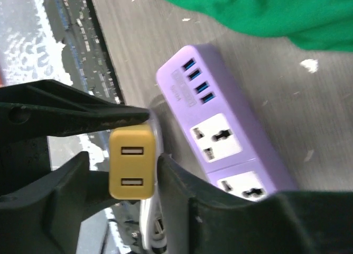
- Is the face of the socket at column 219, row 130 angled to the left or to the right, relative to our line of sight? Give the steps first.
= Normal (right, down, forward): [-0.57, 0.24, -0.79]
Result: Left
